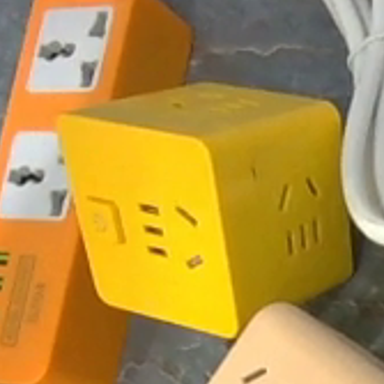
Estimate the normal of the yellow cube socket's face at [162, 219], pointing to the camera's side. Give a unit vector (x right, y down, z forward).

(-0.68, 0.26, -0.69)

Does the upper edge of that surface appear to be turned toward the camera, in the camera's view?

yes

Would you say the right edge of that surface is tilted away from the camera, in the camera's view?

no

